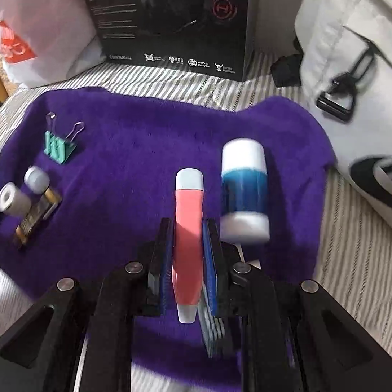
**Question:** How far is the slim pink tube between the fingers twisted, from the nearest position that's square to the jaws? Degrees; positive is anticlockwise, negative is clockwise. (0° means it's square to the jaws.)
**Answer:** -3

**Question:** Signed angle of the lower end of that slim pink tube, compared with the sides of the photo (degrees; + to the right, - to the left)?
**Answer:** -2

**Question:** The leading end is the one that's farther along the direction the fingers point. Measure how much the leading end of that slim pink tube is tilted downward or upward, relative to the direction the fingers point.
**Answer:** up by 51 degrees

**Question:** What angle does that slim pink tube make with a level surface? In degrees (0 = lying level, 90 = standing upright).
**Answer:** 6 degrees

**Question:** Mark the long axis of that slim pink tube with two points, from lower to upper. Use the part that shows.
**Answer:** (185, 323) and (190, 168)

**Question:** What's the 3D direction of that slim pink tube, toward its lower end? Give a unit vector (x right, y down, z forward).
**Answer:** (-0.02, 0.96, -0.29)

